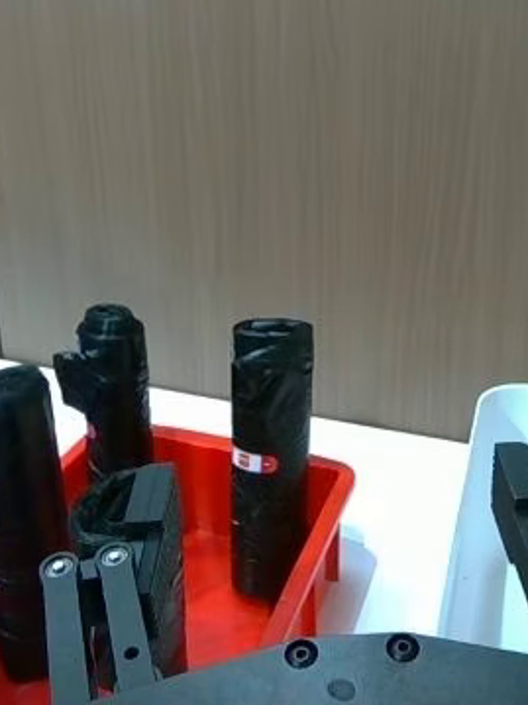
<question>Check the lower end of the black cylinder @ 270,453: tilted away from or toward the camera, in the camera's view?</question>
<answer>Away</answer>
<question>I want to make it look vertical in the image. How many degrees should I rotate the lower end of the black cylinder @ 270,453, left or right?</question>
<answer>Turn it 2° right</answer>
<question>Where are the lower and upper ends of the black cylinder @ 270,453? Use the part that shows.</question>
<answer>266,599 and 274,318</answer>
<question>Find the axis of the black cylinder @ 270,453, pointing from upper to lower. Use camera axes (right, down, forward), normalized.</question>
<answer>x=-0.02, y=0.94, z=0.33</answer>
